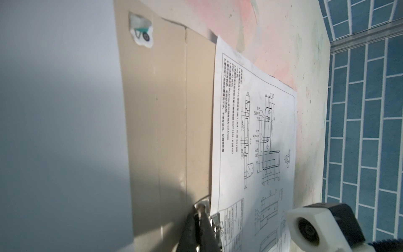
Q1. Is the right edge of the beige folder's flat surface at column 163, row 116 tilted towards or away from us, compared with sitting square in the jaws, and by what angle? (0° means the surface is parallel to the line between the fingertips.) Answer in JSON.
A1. {"direction": "away", "degrees": 41}

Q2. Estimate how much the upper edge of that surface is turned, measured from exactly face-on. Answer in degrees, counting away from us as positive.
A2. 5

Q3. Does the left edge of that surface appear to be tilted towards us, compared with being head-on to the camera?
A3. Yes.

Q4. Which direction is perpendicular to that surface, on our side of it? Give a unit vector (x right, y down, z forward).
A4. x=0.68, y=-0.02, z=-0.73

